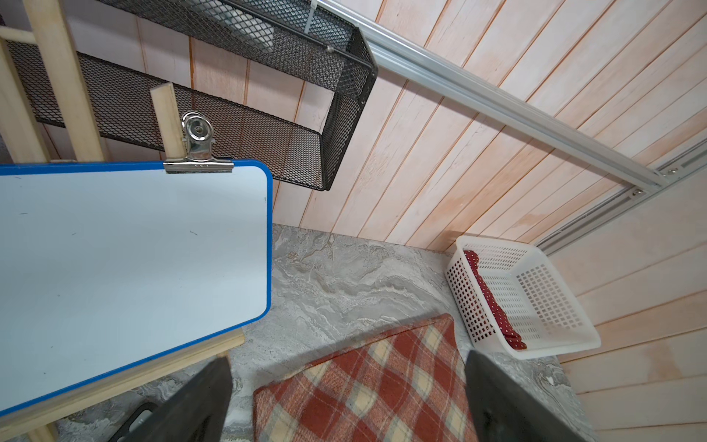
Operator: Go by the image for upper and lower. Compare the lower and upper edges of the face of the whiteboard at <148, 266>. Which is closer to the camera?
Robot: Upper.
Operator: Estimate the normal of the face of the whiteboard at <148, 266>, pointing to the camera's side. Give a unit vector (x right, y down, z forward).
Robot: [0.56, 0.48, -0.68]
